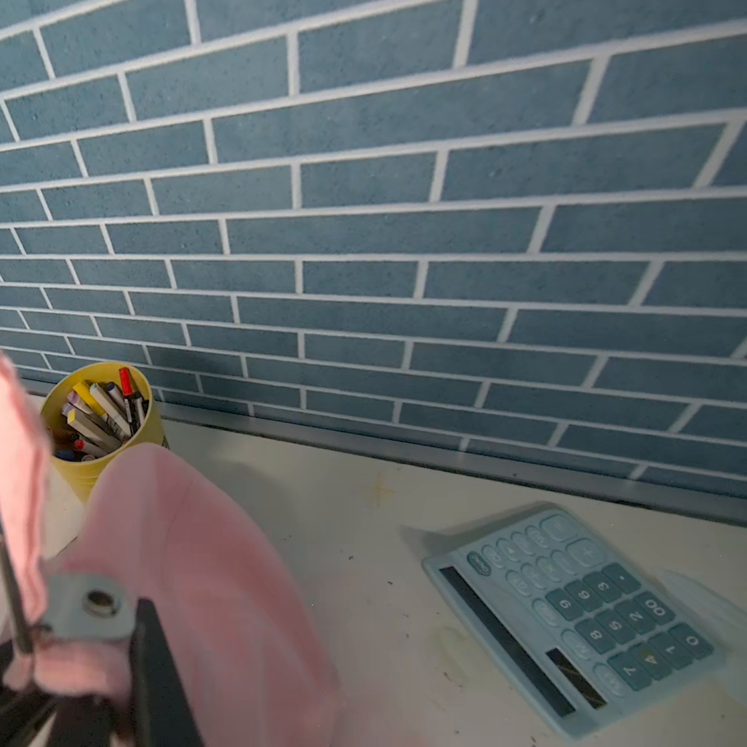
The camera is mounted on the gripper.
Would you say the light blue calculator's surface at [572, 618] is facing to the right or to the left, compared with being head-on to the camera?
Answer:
Right.
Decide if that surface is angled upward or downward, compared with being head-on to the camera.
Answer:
Up.
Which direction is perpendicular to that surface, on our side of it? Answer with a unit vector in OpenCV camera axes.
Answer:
(0.16, -0.70, -0.69)
